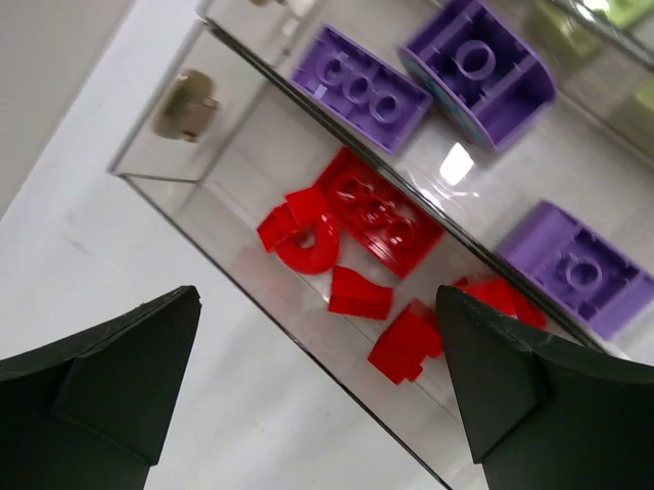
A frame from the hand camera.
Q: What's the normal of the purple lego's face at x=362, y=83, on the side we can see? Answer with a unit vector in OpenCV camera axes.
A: [-0.29, 0.08, -0.95]
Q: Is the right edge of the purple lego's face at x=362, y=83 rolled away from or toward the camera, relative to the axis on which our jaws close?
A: Toward
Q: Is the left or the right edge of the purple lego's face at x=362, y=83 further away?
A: Left
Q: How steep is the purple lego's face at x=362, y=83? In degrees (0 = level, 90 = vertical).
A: 1 degree
